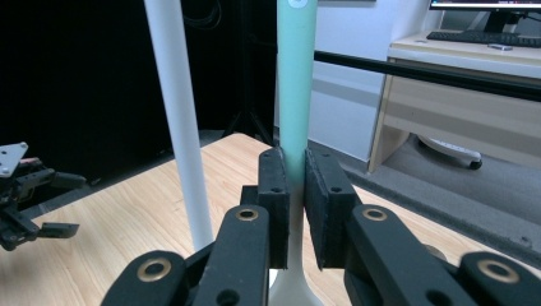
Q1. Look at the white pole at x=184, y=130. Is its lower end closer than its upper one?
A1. no

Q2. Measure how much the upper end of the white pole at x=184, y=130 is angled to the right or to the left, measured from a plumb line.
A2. 0°

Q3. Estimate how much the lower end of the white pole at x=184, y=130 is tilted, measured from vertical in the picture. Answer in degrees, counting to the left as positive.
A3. -10

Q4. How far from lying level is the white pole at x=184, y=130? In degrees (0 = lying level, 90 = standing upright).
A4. 90°

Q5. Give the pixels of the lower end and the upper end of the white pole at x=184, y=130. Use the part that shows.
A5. x=204, y=248 and x=162, y=0

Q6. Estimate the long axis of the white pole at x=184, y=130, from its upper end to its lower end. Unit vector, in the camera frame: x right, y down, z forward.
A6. (0.00, 0.87, 0.49)

